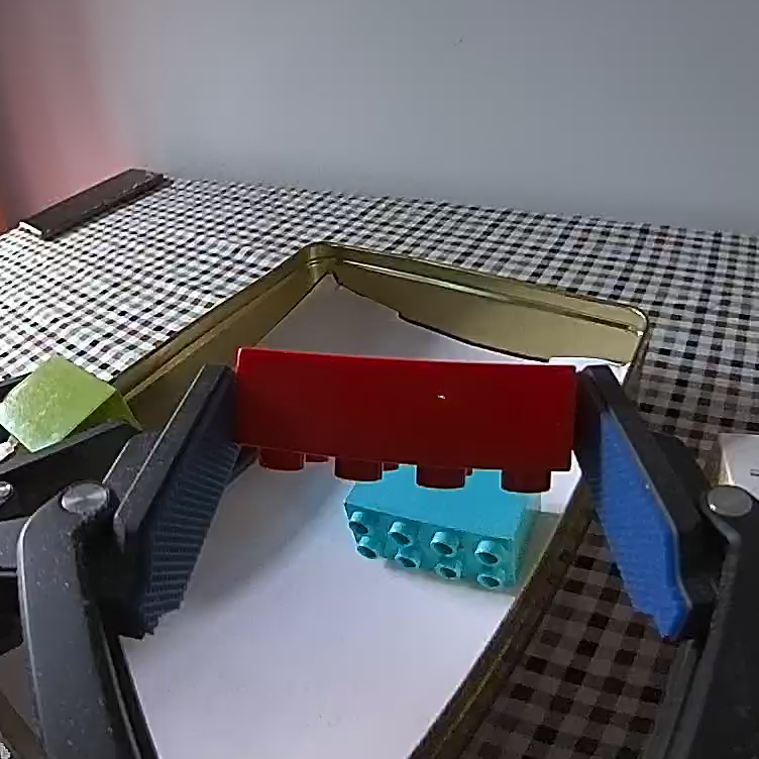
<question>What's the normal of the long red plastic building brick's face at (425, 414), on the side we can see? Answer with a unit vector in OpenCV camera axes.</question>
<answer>[-0.18, -0.04, -0.98]</answer>
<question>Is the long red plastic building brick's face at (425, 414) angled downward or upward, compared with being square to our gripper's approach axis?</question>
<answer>upward</answer>
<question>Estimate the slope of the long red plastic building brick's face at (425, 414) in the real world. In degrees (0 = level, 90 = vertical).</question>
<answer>49°</answer>
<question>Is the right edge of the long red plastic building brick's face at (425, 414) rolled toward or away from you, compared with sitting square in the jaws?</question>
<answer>toward me</answer>
